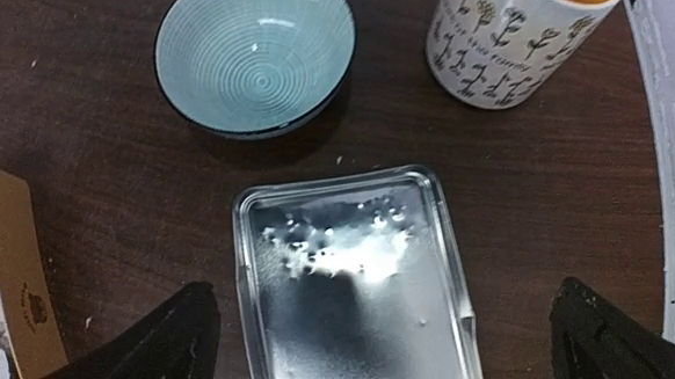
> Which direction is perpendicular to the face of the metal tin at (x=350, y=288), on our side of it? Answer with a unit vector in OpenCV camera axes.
[0.01, -0.21, -0.98]
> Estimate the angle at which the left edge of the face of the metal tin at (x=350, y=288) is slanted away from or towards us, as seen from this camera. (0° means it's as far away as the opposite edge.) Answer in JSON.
{"direction": "towards", "degrees": 3}
